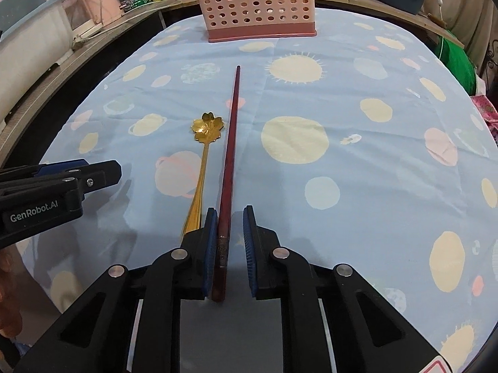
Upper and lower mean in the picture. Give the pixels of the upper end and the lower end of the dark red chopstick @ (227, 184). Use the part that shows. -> (238, 65) and (218, 302)
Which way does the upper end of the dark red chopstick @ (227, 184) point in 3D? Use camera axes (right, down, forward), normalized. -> (0.02, -0.86, 0.51)
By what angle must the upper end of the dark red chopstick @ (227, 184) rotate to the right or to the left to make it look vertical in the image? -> Turn it left by 5 degrees
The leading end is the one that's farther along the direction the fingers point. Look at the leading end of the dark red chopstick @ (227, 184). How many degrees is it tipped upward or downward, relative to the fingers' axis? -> Up by 38 degrees
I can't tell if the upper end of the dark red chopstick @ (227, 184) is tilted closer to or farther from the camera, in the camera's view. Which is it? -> Farther
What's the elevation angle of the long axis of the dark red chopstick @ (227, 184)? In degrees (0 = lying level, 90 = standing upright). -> 2 degrees
